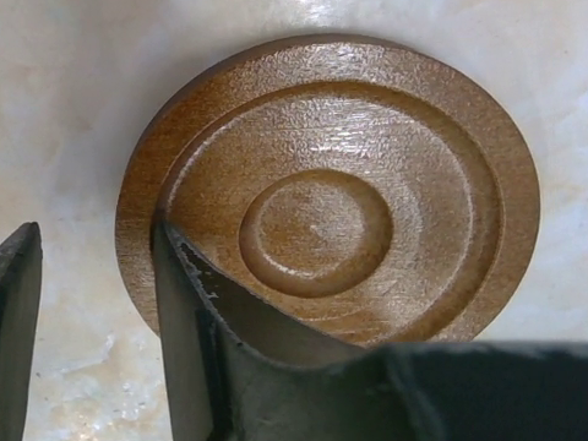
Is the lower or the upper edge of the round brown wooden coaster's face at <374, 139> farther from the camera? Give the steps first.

Normal (right, down, forward): [0.16, 0.48, -0.86]
Result: Lower.

